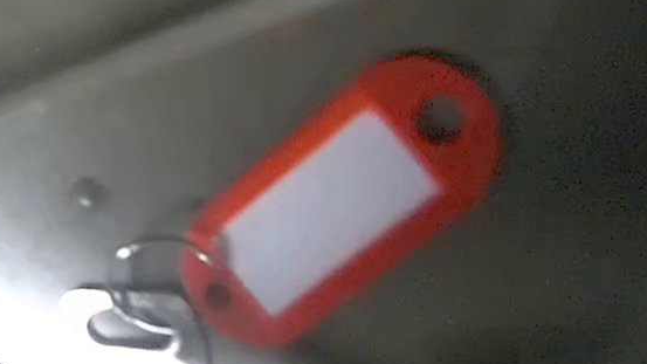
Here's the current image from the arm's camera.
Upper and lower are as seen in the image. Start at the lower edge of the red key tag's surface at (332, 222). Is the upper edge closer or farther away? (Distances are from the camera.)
Closer.
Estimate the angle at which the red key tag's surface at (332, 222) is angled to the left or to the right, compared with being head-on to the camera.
1° right.
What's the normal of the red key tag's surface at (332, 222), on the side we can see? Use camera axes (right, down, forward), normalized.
(0.00, 0.22, -0.98)
